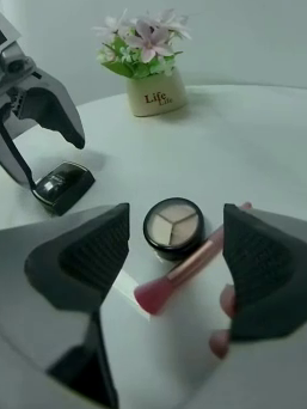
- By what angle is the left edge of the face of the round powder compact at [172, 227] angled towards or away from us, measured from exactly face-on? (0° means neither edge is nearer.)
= 12 deg away from us
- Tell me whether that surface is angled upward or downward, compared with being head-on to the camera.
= upward
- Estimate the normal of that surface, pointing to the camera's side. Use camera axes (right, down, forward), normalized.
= [-0.26, -0.57, -0.78]
